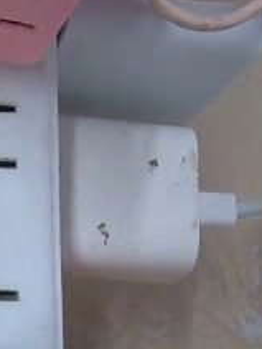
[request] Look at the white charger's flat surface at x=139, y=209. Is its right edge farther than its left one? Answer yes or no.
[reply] yes
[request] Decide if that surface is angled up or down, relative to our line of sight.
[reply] up
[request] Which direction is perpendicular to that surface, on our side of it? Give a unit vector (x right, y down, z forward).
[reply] [0.42, -0.27, -0.86]
